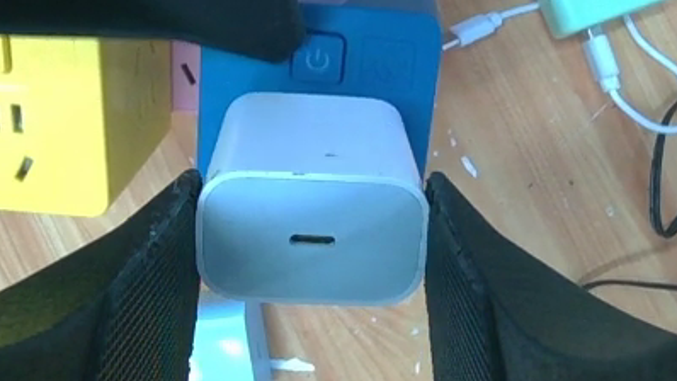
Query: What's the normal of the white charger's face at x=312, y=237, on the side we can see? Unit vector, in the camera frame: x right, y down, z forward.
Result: (0.01, 0.45, -0.89)
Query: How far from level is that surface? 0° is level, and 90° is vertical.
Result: 17 deg
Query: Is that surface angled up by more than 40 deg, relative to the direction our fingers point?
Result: No
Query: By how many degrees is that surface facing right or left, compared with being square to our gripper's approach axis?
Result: Right by 2 deg
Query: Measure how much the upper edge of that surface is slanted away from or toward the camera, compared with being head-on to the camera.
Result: Toward by 30 deg
